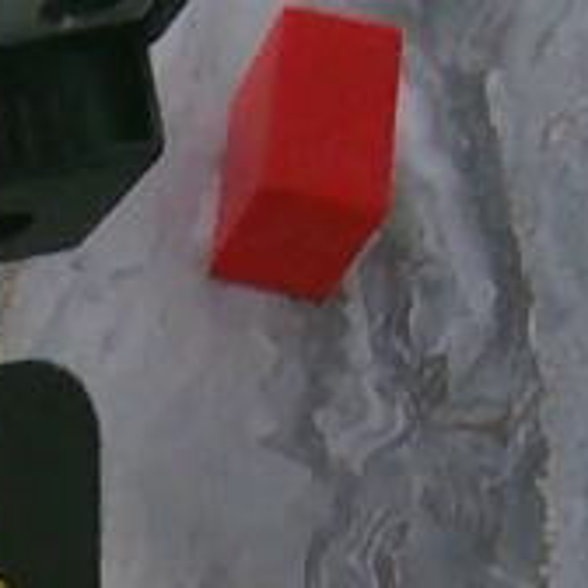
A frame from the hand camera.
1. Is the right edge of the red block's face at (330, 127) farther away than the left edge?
yes
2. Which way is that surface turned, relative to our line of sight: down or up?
up
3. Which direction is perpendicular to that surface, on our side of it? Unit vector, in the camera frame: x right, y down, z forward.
(0.36, -0.63, -0.69)
